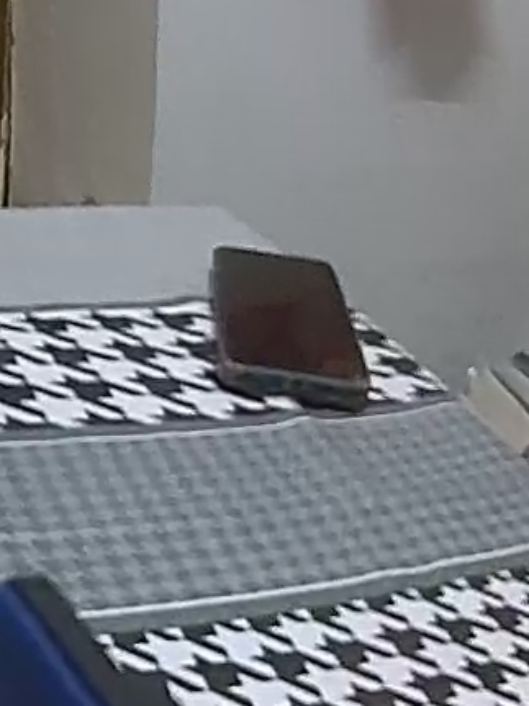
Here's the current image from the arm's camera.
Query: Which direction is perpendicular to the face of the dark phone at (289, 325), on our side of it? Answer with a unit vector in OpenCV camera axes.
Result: x=0.18, y=-0.89, z=-0.41
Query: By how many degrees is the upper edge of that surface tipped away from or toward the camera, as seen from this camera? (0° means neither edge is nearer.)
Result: 67 degrees away from the camera
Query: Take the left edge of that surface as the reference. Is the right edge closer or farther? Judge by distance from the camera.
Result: farther
